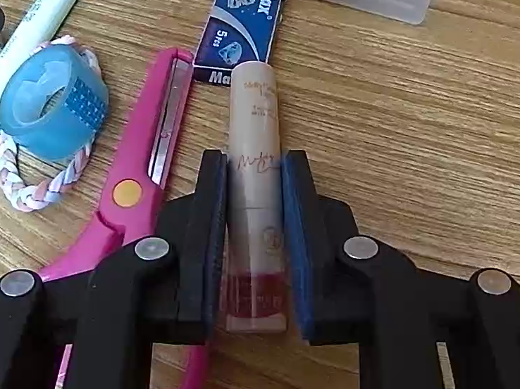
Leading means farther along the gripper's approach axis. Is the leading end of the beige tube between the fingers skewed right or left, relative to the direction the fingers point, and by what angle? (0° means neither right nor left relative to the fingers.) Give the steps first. Ends: upper (255, 61); lower (255, 332)
Axis, lower to upper (right, down, forward): x=0.00, y=-0.93, z=0.36
Fingers: x=-0.02, y=-0.54, z=0.84
Result: 1° right.
